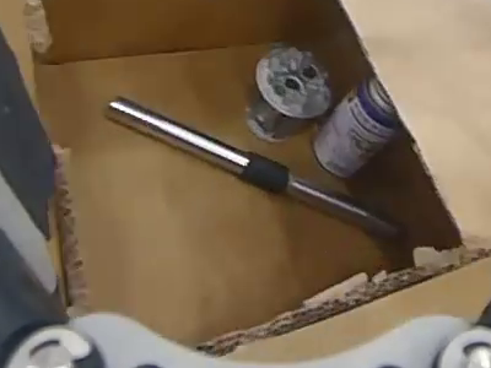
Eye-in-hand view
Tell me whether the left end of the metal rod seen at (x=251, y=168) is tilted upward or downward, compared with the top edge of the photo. Up.
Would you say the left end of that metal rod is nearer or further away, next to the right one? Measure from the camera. Nearer.
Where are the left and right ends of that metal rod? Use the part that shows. (x=108, y=104) and (x=401, y=233)
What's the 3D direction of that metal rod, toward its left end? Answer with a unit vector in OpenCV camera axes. [-0.91, -0.39, -0.16]
